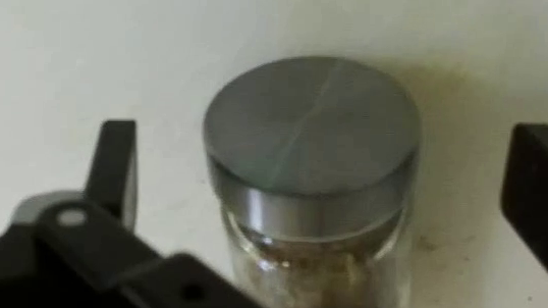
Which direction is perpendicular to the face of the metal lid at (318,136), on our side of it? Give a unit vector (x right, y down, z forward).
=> x=-0.05, y=-0.74, z=-0.67
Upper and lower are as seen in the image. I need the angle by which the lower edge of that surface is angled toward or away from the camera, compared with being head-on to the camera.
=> Toward by 49 degrees.
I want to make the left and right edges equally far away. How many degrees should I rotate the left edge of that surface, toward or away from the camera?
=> Turn it toward the camera by 1 degree.
